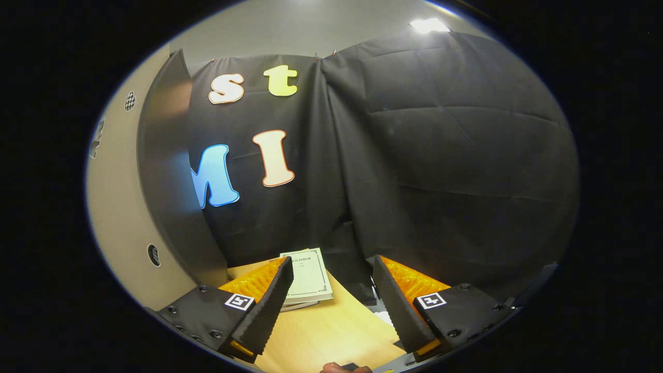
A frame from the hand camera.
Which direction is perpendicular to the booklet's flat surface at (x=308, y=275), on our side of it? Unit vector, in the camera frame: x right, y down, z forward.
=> (-0.18, -0.93, -0.31)
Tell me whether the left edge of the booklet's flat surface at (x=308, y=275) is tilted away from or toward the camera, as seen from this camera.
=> Away
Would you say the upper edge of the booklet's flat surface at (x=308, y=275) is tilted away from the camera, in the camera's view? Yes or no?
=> Yes
